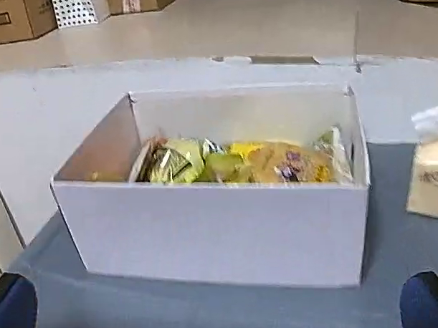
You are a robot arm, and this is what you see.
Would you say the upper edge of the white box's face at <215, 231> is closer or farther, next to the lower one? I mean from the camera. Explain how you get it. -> Normal (right, down, forward): x=-0.19, y=0.55, z=-0.81
Result: closer
